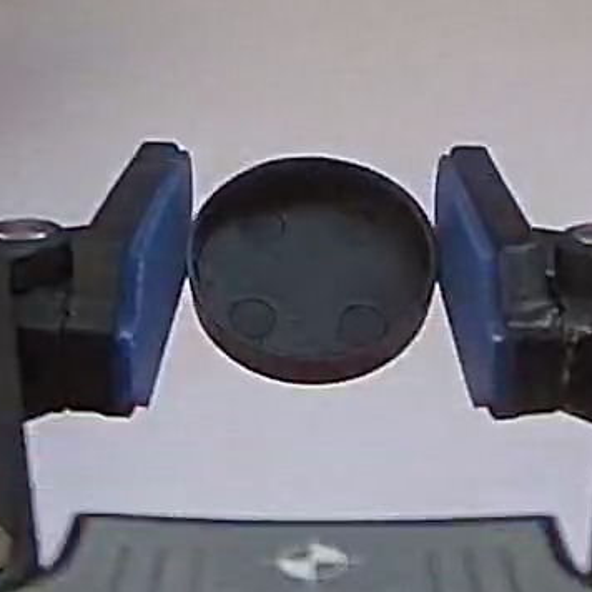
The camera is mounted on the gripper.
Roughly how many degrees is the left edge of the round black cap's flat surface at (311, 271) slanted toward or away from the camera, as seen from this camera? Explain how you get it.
Normal (right, down, forward): (0.00, -0.52, -0.85)
Result: 0°

